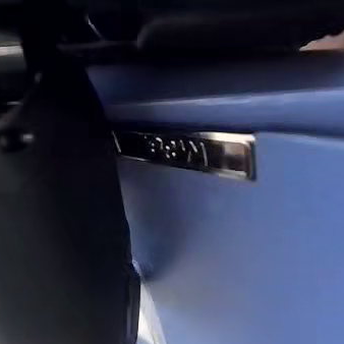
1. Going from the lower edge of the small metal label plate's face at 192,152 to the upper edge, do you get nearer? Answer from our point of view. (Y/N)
Y
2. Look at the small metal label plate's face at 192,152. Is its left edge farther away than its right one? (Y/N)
Y
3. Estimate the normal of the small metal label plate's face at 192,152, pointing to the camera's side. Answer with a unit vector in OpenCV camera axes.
[-0.44, 0.56, -0.71]
